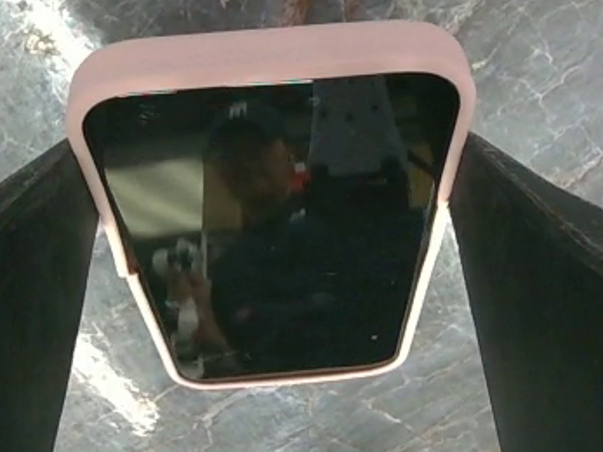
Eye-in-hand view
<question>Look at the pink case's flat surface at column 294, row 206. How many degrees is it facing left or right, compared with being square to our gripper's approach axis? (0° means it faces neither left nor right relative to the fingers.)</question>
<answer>3 deg right</answer>
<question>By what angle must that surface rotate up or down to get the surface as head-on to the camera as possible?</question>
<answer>turn it 55 deg up</answer>
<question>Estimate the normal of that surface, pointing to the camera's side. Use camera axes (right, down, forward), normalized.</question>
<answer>(0.08, 0.84, -0.54)</answer>
